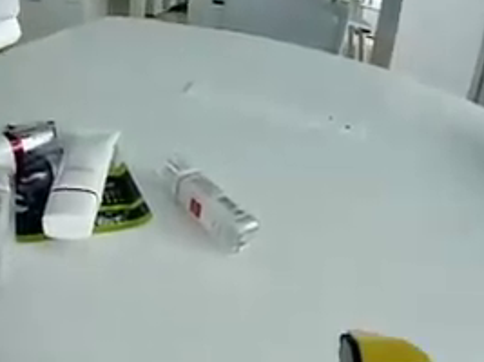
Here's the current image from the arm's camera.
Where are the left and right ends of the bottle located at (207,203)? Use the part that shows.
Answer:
(166,163) and (247,243)
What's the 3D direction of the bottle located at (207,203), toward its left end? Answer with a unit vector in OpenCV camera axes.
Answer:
x=-0.64, y=-0.53, z=0.55
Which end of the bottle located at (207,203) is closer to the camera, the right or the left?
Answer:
The right end.
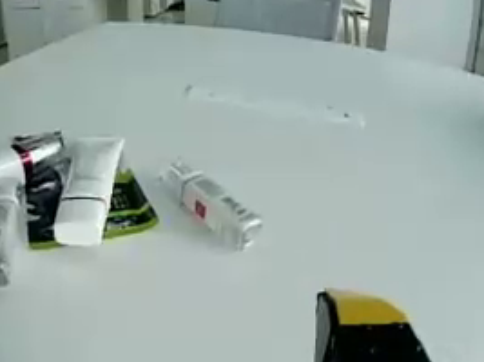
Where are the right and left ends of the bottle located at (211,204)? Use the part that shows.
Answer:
(253,239) and (168,169)
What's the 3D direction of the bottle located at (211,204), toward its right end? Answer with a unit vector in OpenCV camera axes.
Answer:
x=0.68, y=0.47, z=-0.57
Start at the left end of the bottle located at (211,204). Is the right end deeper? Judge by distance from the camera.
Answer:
No.
